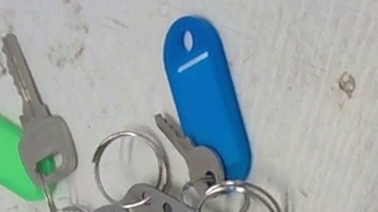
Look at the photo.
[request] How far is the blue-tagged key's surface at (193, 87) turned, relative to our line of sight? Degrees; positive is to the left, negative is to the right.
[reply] 49
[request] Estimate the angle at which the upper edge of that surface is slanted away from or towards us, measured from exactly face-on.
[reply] Away by 1°.
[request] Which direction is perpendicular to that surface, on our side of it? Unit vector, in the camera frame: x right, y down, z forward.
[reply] (-0.76, 0.01, -0.65)
